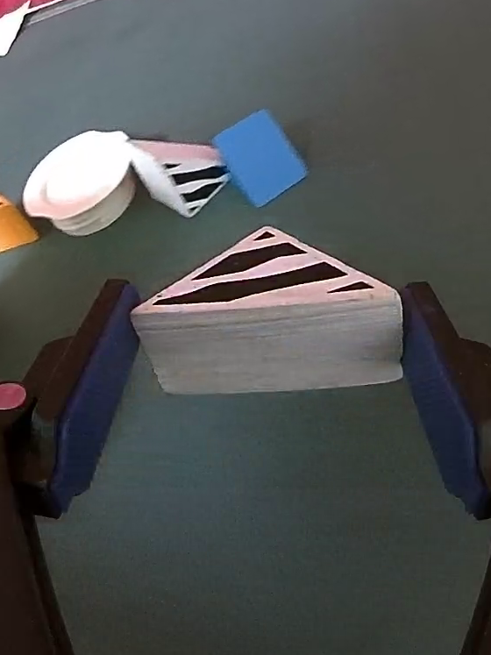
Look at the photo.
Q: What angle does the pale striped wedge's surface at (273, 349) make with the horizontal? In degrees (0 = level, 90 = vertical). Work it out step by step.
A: Normal (right, down, forward): [-0.08, 0.66, -0.75]
Up: [-0.31, -0.49, -0.81]
Result: 72 deg
